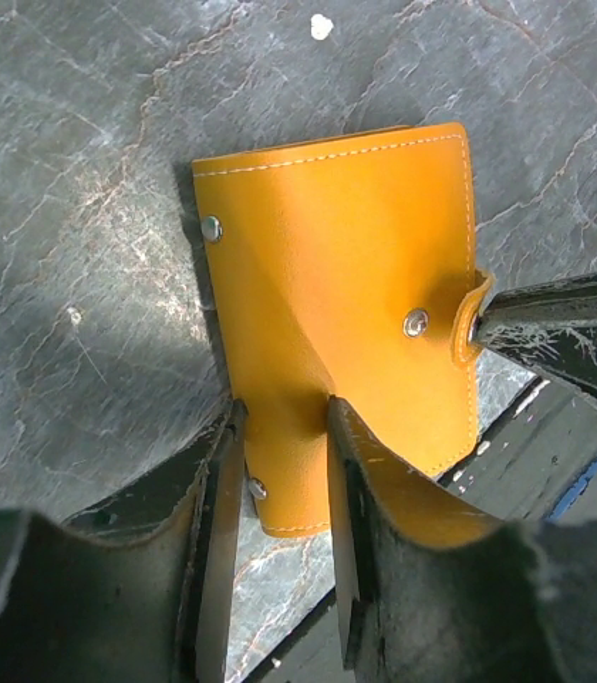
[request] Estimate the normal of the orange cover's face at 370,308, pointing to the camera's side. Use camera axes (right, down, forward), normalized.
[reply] [0.45, 0.26, -0.86]
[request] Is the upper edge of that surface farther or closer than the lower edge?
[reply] Closer
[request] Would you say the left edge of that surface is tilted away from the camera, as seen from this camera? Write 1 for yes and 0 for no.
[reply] 0
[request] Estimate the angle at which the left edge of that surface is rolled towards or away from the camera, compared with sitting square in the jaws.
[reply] 26 deg towards the camera
